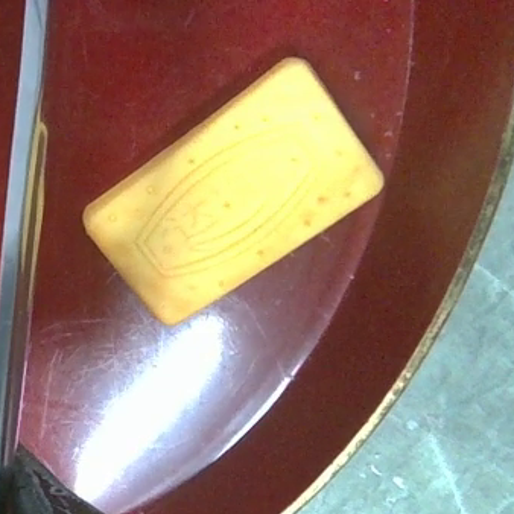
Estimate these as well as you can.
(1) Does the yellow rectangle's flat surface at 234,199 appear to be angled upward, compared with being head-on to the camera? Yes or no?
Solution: no
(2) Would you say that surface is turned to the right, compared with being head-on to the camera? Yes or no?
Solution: yes
